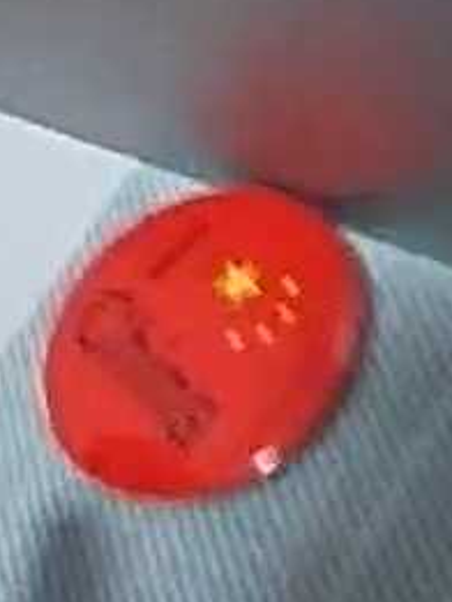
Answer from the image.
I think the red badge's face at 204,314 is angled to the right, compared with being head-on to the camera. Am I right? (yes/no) No
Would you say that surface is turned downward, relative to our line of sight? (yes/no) No
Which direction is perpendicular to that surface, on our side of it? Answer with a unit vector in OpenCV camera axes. (-0.39, -0.48, -0.79)
